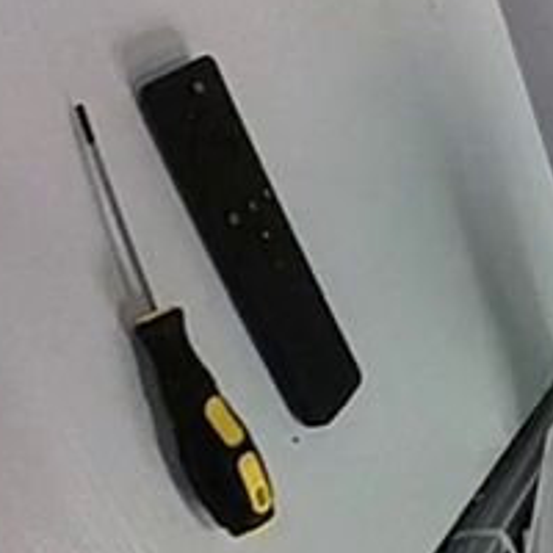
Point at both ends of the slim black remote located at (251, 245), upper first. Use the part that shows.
(168, 72) and (341, 415)
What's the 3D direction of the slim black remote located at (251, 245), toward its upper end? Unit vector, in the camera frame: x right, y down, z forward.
x=-0.45, y=-0.86, z=-0.26
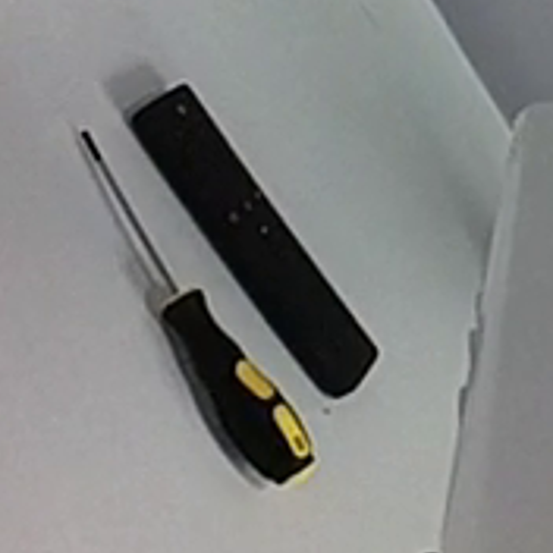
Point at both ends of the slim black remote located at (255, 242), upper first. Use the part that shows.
(155, 97) and (360, 383)
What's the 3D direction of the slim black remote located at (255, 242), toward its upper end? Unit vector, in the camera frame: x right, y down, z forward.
x=-0.58, y=-0.80, z=-0.13
